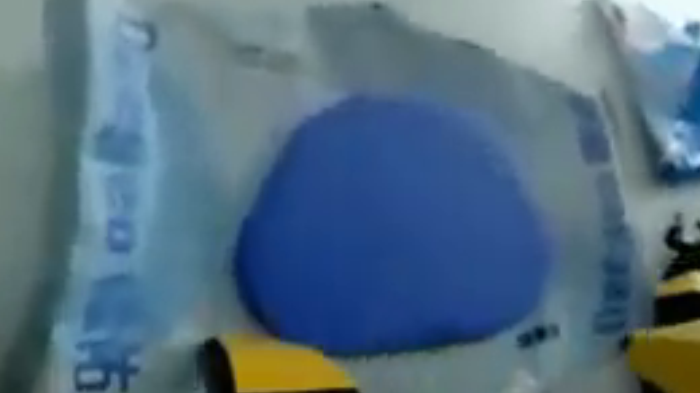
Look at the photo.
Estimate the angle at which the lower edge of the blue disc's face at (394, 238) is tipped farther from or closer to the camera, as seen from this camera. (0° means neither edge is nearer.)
Closer by 9 degrees
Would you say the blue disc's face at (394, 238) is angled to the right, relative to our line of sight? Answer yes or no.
Yes
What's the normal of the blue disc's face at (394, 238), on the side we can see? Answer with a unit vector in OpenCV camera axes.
[0.52, -0.19, -0.83]
